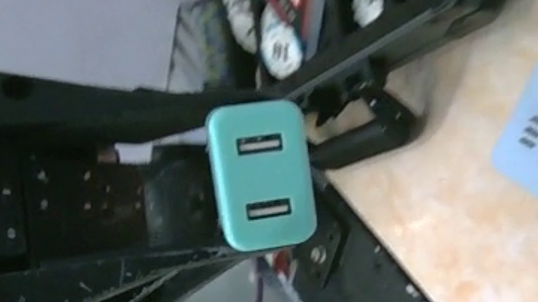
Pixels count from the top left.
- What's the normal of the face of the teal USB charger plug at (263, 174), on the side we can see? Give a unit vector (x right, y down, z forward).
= x=0.01, y=0.02, z=-1.00
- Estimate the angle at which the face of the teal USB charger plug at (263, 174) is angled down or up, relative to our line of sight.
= 3° down.
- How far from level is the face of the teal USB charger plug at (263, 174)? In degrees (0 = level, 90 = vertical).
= 62°.
